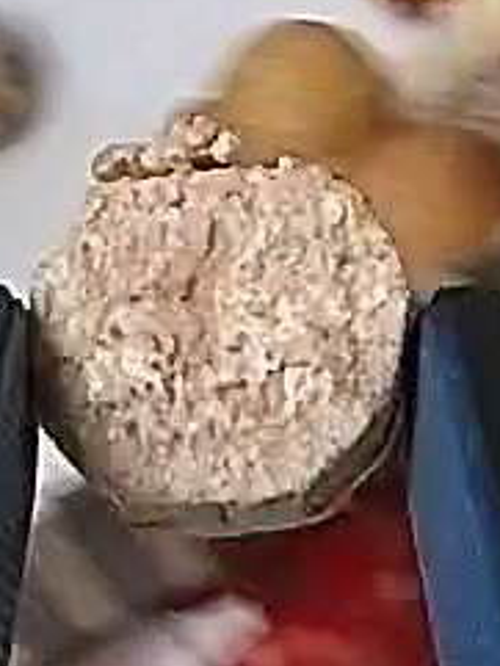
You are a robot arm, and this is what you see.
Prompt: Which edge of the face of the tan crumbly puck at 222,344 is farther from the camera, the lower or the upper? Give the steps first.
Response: Normal (right, down, forward): (-0.11, -0.24, -0.96)
Result: upper

